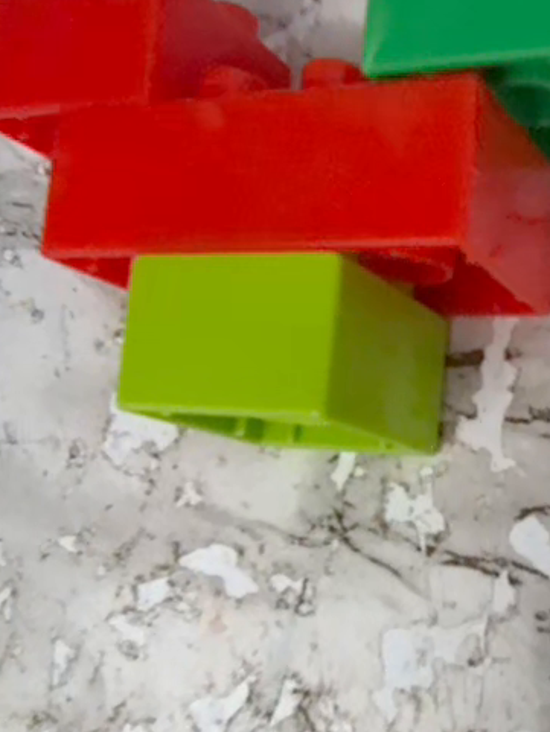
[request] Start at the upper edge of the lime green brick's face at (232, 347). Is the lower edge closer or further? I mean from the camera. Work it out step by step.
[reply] Normal (right, down, forward): x=-0.55, y=-0.19, z=-0.81
Result: Closer
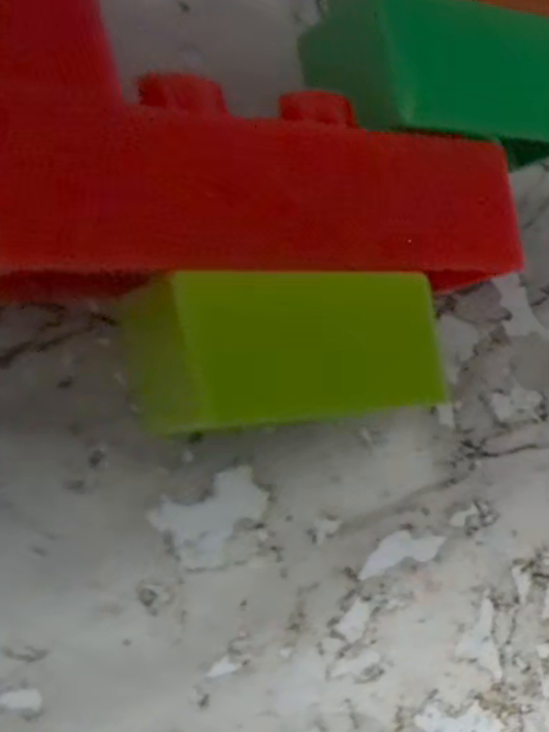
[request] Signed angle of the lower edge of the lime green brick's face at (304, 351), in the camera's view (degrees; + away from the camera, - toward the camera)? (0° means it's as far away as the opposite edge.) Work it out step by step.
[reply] Normal (right, down, forward): x=0.27, y=-0.11, z=-0.96
Result: -7
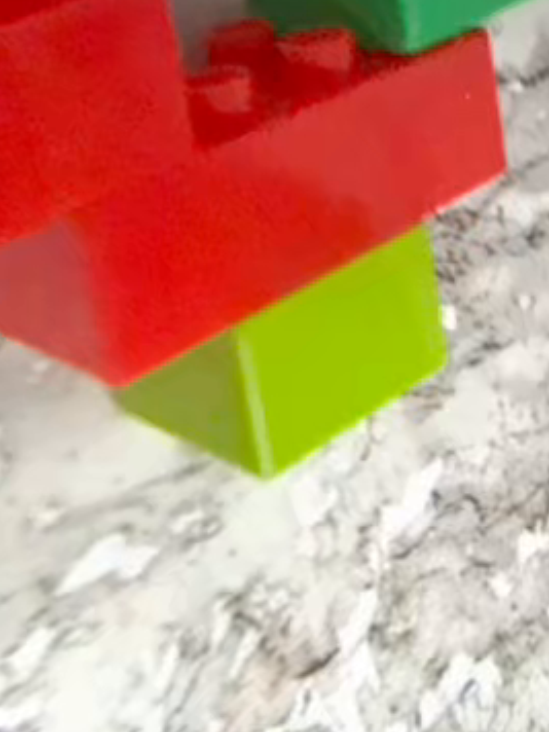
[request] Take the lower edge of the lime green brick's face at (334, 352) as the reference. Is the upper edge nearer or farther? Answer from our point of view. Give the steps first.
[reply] Normal (right, down, forward): x=0.65, y=0.29, z=-0.70
Result: Nearer
